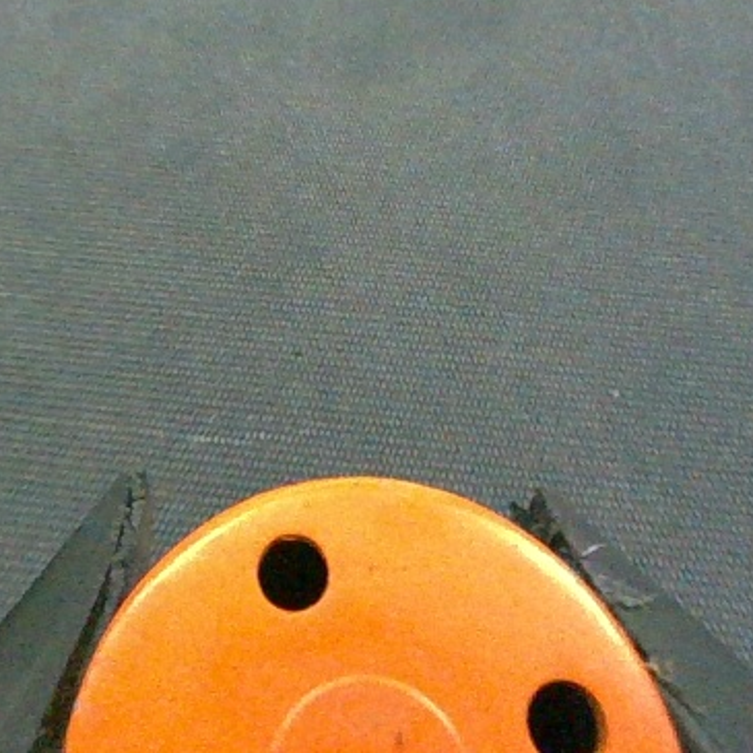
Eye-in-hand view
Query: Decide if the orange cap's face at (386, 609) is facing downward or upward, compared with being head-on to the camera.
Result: up
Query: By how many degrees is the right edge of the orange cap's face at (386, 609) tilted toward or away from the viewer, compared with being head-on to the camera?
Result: 7° away
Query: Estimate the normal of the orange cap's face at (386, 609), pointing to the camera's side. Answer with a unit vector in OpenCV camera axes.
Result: [0.11, -0.41, -0.91]
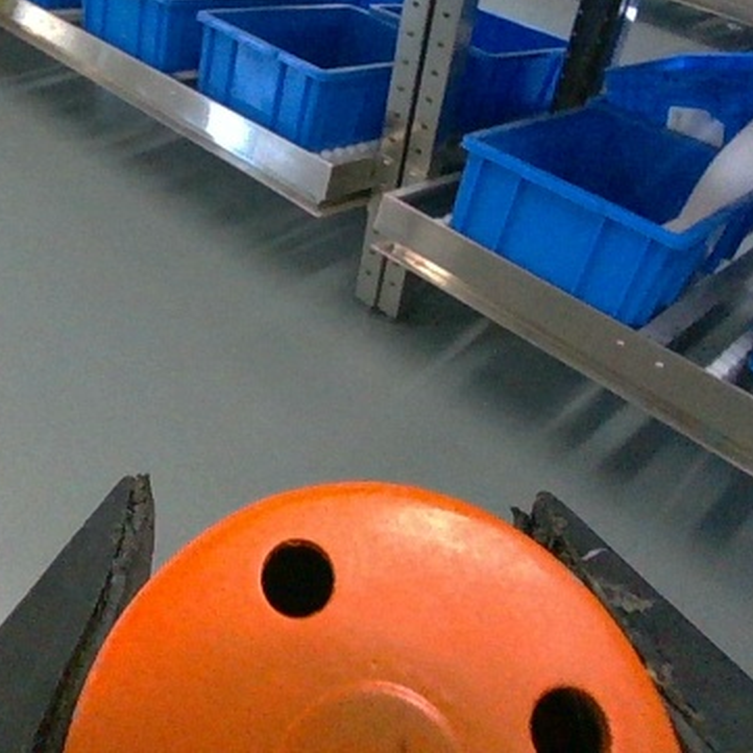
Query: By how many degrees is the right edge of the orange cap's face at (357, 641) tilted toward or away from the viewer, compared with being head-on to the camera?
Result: 4° away
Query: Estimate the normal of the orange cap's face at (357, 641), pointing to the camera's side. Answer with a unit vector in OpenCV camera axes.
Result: [0.08, -0.50, -0.86]
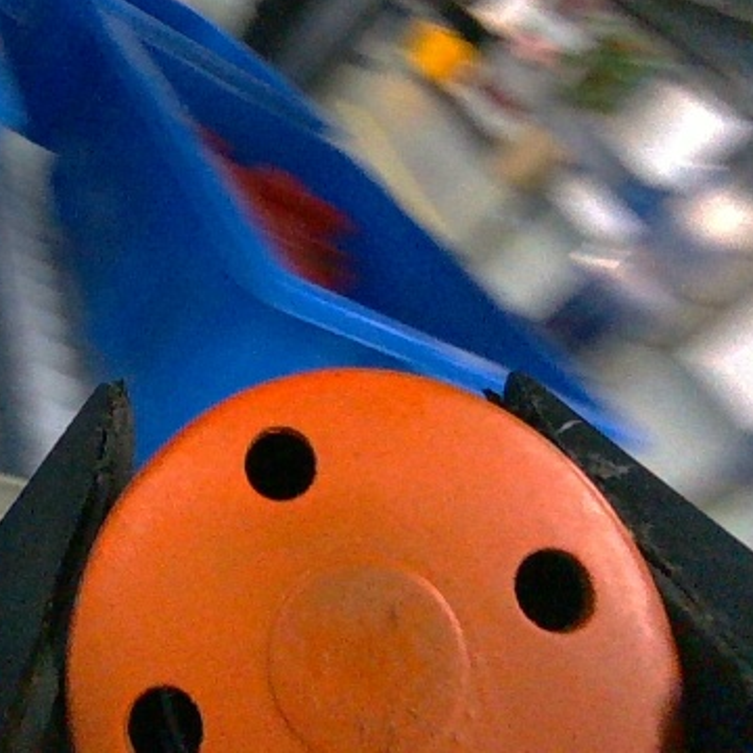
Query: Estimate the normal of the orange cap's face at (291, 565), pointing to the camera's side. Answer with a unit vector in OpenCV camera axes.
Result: [0.10, -0.22, -0.97]
